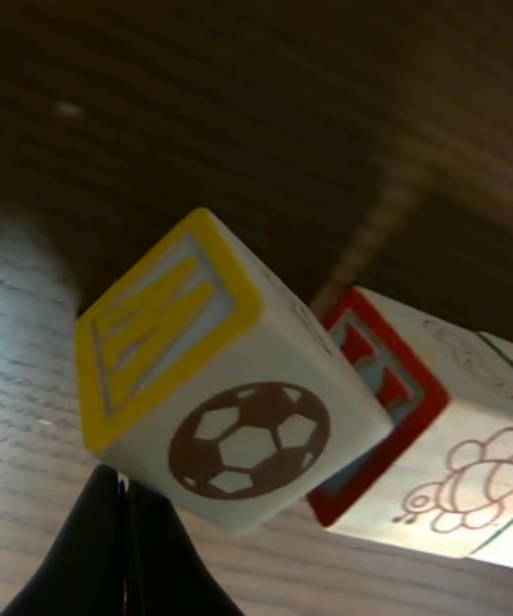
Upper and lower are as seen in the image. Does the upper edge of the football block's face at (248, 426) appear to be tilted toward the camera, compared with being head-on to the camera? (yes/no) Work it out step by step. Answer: Normal (right, down, forward): (0.27, 0.48, -0.84)
Result: yes
